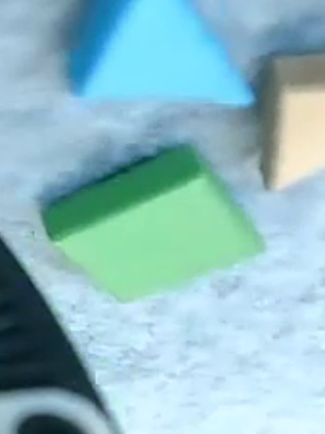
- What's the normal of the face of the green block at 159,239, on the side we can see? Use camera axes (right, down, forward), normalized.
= [0.28, 0.80, -0.53]
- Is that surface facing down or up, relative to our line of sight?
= Down
